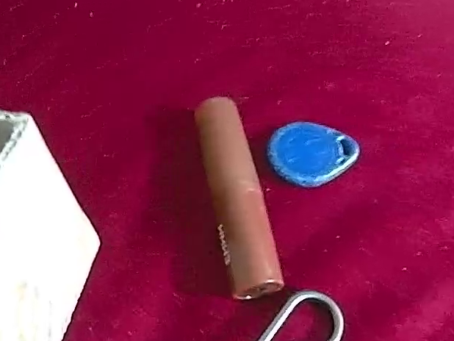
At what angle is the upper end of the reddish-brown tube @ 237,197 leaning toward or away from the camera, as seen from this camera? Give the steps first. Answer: Ends: upper 215,97; lower 258,297
Axis, lower to upper (right, down, forward): x=-0.17, y=-0.84, z=0.51
Result: 29° away from the camera
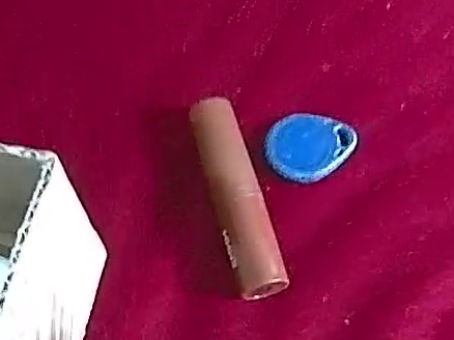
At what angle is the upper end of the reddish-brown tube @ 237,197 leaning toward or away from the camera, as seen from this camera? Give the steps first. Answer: Ends: upper 207,98; lower 267,296
Axis, lower to upper (right, down, forward): x=-0.26, y=-0.86, z=0.43
Result: 24° away from the camera
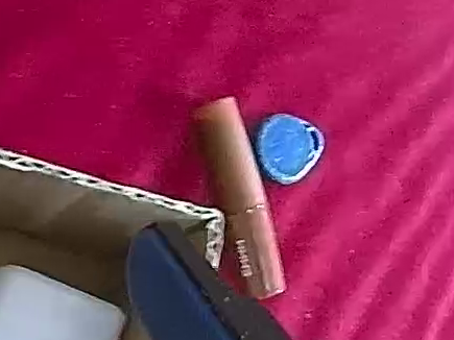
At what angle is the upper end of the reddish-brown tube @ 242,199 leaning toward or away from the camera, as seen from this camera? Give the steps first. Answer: Ends: upper 211,102; lower 268,297
Axis, lower to upper (right, down, forward): x=-0.33, y=-0.94, z=0.05
Result: 0°
